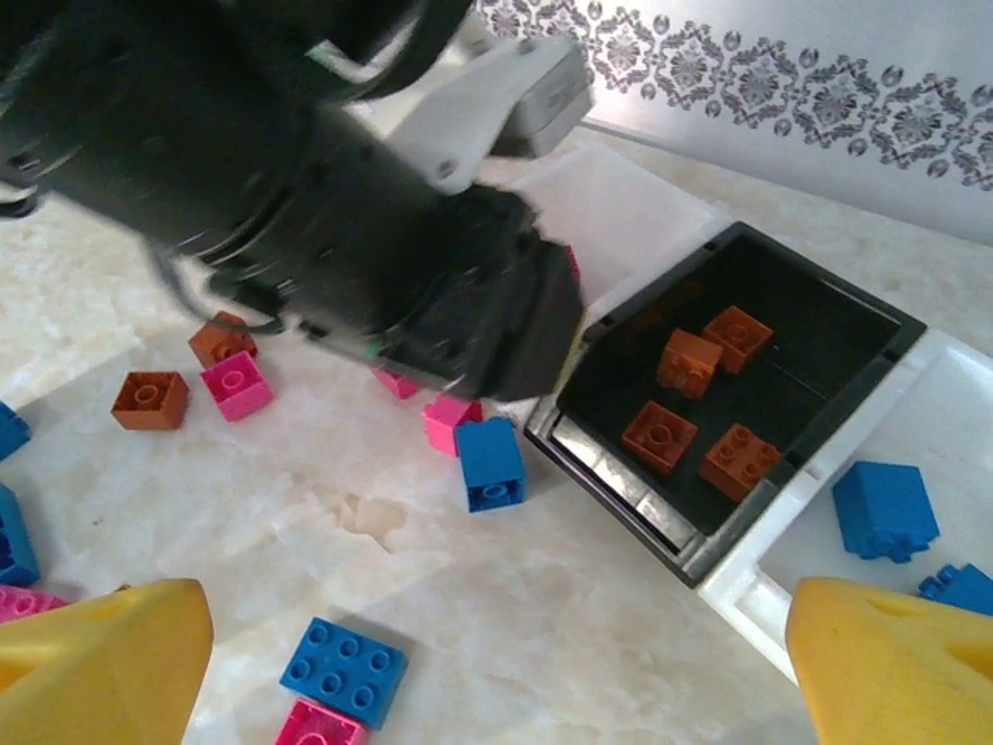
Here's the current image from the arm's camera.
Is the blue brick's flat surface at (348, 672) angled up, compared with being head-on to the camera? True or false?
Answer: true
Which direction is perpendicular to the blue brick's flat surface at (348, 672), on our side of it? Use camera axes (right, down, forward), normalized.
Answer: x=0.01, y=-0.63, z=-0.78
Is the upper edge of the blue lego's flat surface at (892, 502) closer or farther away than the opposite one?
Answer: farther away
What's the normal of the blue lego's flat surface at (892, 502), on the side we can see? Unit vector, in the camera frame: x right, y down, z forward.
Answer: x=-0.03, y=-0.62, z=-0.78
